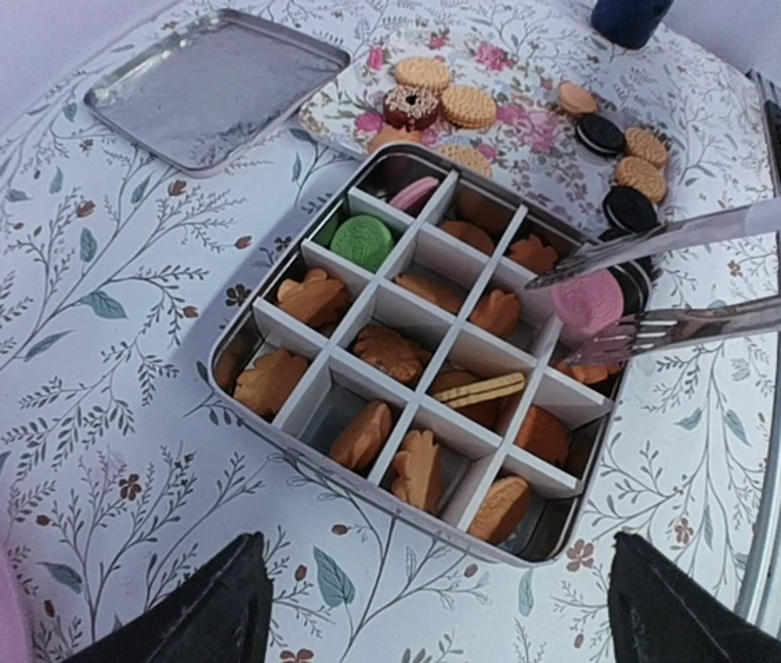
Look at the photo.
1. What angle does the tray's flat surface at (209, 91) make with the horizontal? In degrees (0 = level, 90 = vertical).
0°
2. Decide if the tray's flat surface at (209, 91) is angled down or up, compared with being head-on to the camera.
Up
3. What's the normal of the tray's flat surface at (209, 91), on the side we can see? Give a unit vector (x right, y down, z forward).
(0.09, -0.41, -0.91)
